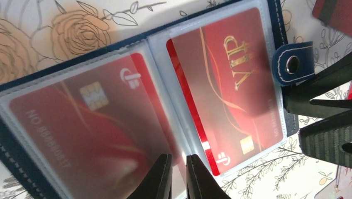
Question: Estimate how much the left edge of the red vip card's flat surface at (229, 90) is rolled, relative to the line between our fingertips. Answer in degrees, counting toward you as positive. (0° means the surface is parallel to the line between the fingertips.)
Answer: 18

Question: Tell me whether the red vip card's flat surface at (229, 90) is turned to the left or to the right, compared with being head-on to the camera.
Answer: Right.

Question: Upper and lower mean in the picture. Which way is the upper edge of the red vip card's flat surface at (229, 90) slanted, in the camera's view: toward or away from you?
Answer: Toward.

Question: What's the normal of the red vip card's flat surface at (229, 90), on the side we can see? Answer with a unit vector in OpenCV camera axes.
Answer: x=0.29, y=0.22, z=-0.93

